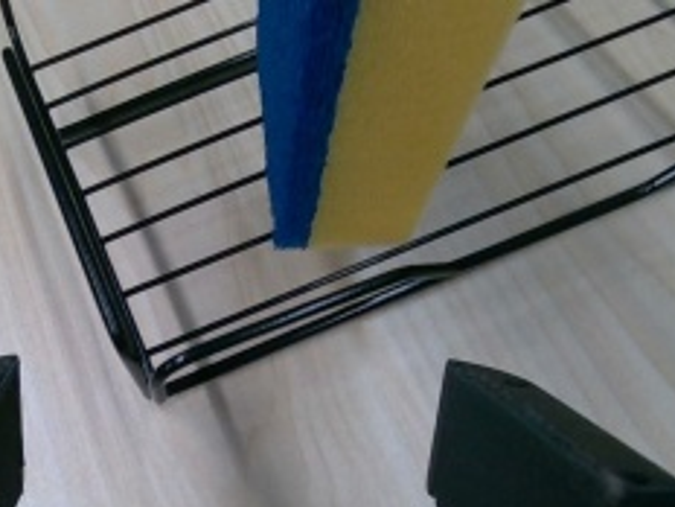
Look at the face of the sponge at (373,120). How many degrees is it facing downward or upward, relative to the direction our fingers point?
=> downward by 43 degrees
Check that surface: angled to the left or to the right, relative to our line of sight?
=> to the right
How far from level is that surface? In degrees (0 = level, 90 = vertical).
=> 83 degrees
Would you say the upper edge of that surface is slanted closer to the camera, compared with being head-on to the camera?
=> yes
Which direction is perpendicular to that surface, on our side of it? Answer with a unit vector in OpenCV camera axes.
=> (0.20, 0.80, -0.57)
